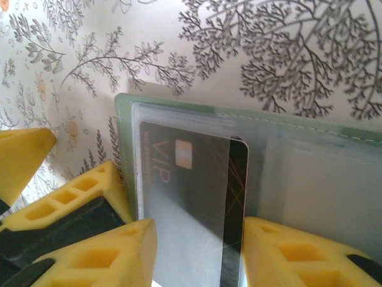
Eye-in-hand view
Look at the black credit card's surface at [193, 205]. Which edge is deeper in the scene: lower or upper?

lower

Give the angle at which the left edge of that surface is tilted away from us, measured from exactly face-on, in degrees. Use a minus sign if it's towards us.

41

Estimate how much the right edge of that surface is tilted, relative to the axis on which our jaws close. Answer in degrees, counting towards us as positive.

37

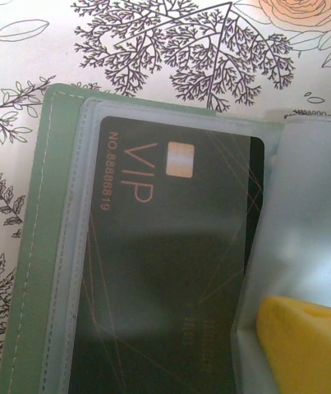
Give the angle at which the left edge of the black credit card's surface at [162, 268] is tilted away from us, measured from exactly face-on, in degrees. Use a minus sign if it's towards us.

-15

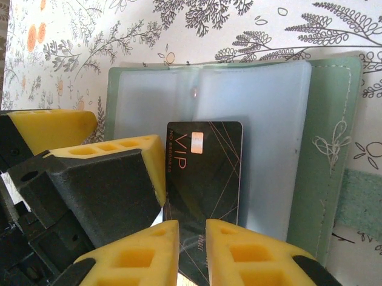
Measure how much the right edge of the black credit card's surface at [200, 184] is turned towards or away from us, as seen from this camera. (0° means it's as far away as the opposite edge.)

towards by 36°

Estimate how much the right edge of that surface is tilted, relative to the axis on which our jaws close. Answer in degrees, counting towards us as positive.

38

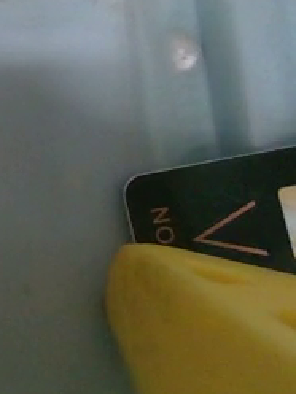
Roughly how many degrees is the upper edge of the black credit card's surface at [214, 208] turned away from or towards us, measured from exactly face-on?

towards by 5°

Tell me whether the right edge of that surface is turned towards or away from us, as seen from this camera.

away

